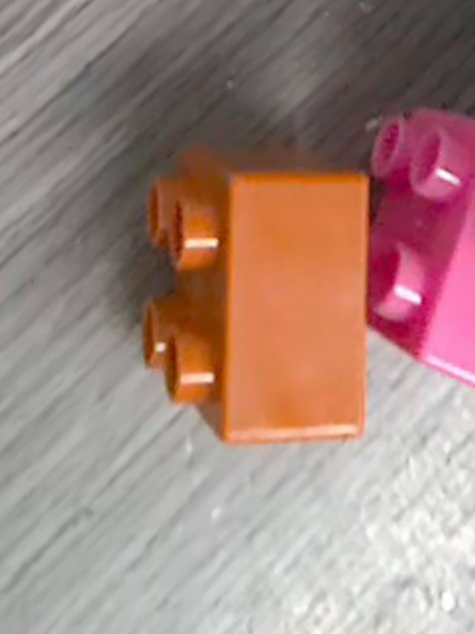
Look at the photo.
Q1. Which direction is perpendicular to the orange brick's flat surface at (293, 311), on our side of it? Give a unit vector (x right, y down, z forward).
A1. (0.30, 0.18, -0.94)

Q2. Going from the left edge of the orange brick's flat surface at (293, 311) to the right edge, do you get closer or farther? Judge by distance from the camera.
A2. Farther.

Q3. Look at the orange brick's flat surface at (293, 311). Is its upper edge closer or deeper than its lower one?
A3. Closer.

